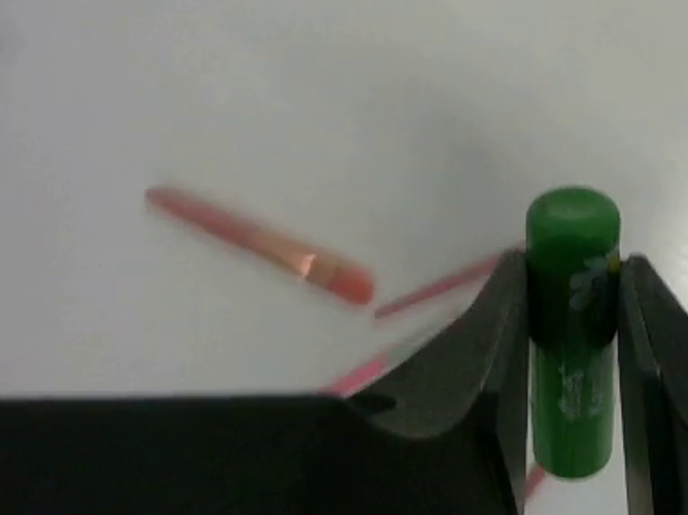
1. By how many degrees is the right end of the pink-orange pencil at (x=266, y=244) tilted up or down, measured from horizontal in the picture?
25 degrees down
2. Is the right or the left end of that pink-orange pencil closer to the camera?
The right end
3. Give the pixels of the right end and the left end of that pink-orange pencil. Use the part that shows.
(x=374, y=293) and (x=148, y=189)
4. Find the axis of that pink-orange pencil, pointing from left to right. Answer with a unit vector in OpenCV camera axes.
[0.84, 0.41, -0.35]
